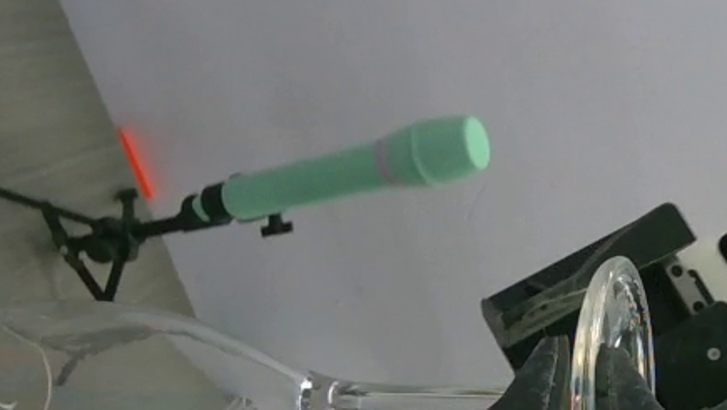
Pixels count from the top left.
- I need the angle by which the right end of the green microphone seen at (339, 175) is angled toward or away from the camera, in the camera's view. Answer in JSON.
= {"direction": "toward", "degrees": 39}
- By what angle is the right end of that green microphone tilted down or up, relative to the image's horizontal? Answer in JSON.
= {"direction": "up", "degrees": 14}
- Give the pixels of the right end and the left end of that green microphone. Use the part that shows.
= (488, 139) and (173, 216)
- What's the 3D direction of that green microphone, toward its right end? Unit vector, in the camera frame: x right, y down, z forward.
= (0.79, -0.19, -0.59)
